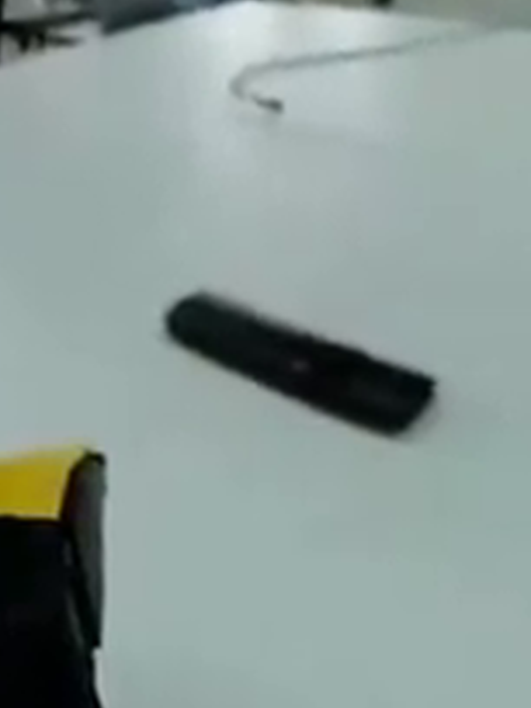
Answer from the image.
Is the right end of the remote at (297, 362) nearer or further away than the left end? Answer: Nearer
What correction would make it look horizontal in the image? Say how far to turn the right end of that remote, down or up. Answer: Turn it 23 degrees up
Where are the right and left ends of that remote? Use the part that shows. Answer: (427, 415) and (170, 304)
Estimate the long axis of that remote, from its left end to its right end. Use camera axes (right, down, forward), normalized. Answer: x=0.76, y=0.34, z=-0.56
